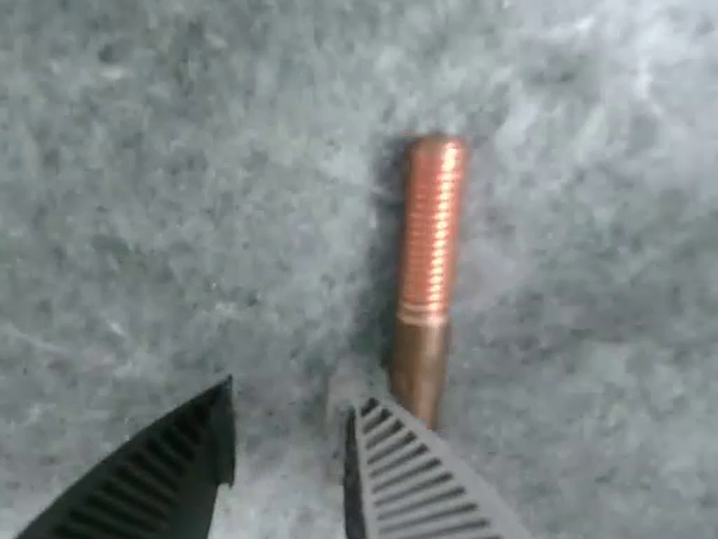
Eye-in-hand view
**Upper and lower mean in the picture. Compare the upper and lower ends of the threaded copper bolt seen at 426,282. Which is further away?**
The lower end

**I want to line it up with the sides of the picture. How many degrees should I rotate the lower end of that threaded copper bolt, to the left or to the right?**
Turn it to the right by 5°

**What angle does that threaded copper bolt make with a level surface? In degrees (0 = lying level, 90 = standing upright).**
1°

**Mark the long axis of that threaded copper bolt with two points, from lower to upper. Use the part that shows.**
414,426 and 438,135

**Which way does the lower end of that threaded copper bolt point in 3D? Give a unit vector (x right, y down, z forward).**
(-0.03, 0.93, 0.36)

